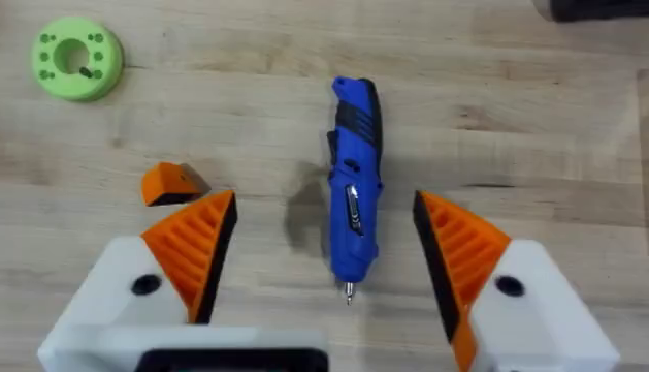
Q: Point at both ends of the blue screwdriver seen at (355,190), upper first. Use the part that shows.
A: (361,77) and (348,304)
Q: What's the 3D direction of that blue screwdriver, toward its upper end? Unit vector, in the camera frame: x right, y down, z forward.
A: x=0.06, y=-1.00, z=0.05
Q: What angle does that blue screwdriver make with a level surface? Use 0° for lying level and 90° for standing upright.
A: 3 deg
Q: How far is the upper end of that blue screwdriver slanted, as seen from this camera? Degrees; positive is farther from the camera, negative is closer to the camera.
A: 3
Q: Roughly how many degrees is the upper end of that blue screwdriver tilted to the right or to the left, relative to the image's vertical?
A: 3 deg right
